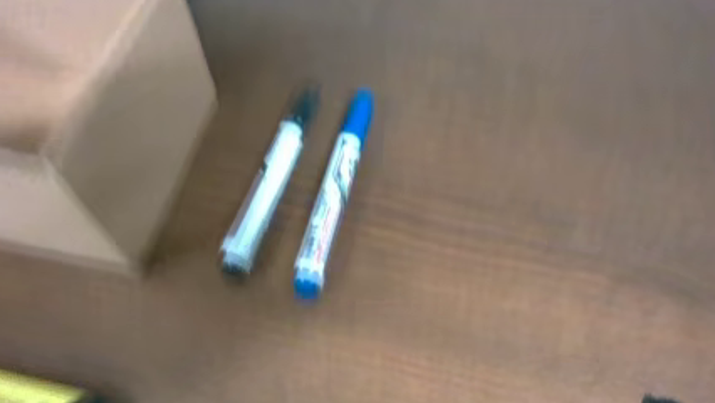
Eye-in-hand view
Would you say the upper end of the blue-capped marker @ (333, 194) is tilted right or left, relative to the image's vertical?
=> right
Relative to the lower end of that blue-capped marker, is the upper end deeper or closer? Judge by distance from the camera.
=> deeper
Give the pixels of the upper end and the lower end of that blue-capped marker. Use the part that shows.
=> (367, 89) and (299, 298)
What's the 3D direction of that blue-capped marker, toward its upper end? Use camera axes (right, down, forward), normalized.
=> [0.24, -0.81, 0.53]
